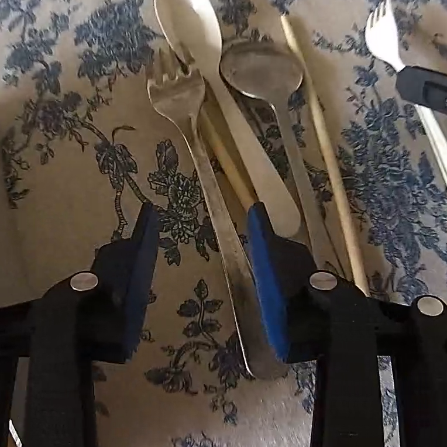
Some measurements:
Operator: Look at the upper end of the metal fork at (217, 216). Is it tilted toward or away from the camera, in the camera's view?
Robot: Away from the camera.
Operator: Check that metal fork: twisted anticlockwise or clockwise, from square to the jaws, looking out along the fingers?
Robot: Anticlockwise.
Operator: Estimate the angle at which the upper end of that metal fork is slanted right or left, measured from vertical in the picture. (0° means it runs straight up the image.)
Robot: 18° left.
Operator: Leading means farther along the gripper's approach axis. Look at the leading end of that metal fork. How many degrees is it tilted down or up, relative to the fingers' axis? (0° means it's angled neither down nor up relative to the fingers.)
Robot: 47° up.
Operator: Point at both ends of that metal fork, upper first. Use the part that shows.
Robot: (164, 49) and (272, 379)
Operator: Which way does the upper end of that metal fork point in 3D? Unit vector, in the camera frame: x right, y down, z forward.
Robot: [-0.31, -0.94, 0.17]
